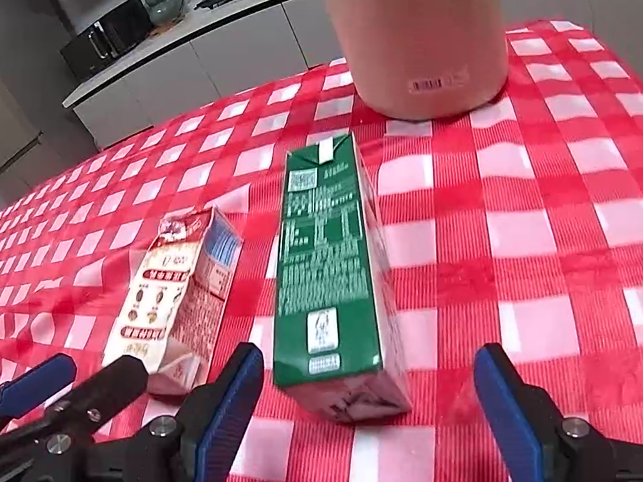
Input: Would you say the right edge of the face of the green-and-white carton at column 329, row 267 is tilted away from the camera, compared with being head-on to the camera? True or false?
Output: false
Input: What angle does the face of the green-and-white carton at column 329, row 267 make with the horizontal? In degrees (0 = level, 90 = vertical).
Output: 1°
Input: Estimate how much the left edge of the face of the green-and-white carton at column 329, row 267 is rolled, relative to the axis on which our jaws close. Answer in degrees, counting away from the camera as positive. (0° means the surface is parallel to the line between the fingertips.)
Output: 17
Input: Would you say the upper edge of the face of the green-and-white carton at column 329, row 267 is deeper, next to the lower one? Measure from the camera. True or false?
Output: true
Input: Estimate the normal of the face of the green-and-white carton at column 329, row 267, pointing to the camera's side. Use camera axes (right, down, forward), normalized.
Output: (-0.37, -0.60, -0.71)
